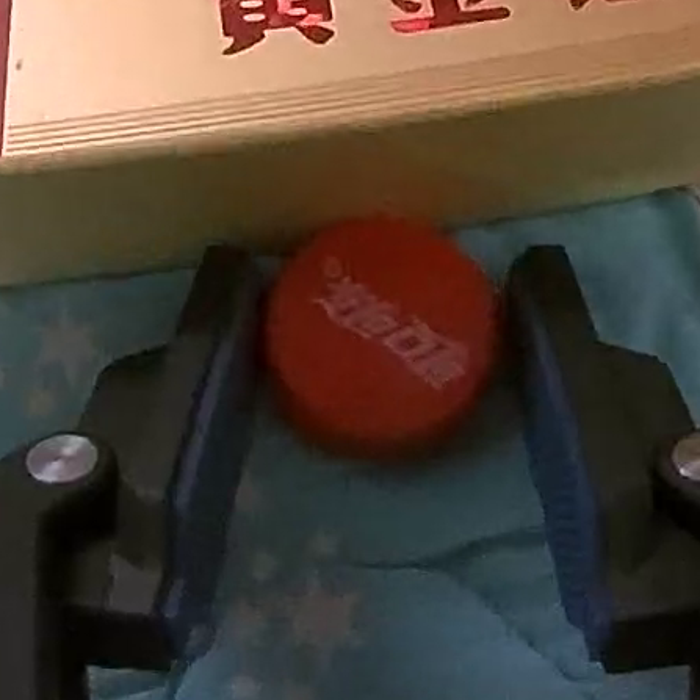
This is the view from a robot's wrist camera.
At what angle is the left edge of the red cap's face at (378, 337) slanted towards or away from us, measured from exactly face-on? 0°
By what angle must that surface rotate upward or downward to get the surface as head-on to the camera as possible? turn it down by 18°
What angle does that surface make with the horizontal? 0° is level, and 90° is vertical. 1°
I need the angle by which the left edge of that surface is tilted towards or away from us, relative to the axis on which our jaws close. 0°
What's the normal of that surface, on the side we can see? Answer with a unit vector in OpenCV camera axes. x=-0.03, y=-0.29, z=-0.96
